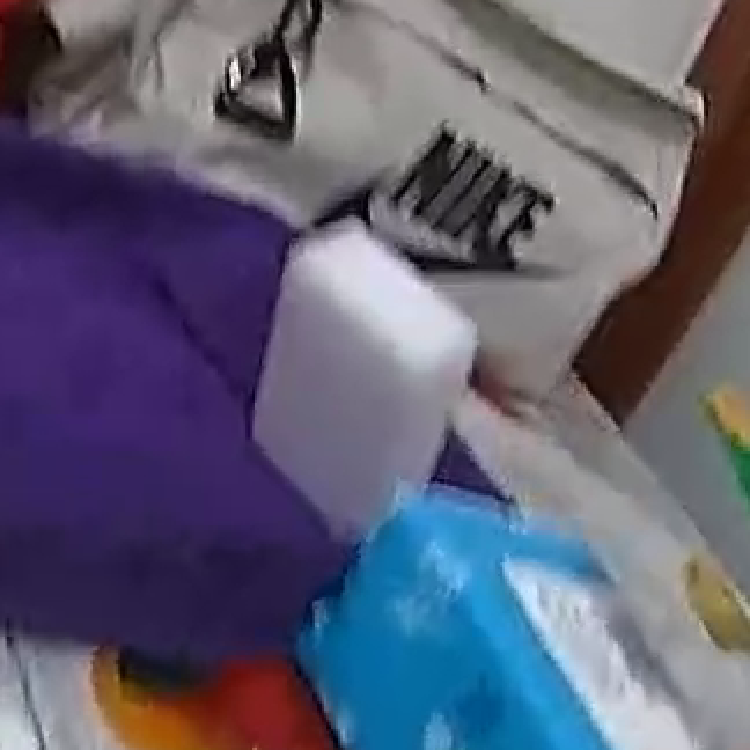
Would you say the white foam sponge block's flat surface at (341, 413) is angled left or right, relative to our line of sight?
Left

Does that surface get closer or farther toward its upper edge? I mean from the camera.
Closer

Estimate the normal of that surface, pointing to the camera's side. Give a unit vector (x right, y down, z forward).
x=-0.66, y=0.39, z=-0.65

